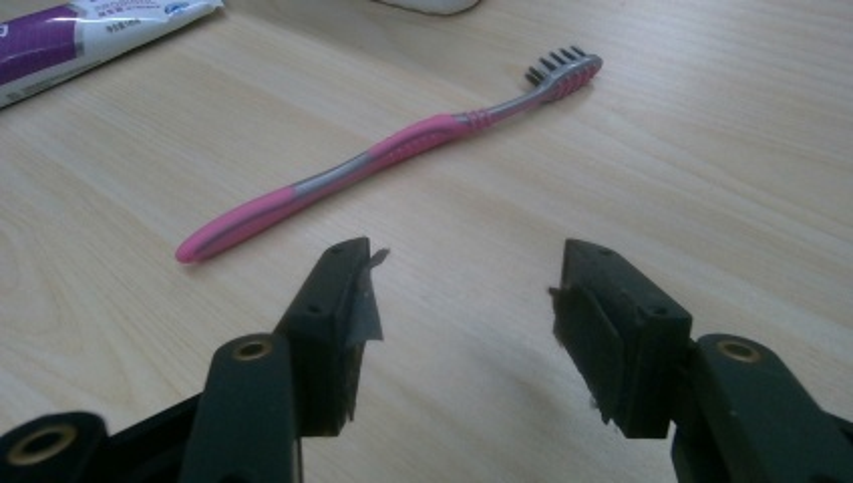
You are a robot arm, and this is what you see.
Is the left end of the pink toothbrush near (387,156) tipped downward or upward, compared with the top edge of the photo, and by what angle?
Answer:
Downward by 24 degrees
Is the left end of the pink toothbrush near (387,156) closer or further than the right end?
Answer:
Closer
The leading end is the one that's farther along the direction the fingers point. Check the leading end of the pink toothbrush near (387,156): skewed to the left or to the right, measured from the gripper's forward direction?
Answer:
To the right
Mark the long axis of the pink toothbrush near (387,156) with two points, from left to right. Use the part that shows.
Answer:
(173,252) and (602,60)
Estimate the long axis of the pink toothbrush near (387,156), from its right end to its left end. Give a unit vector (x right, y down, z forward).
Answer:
[-0.89, 0.43, -0.16]
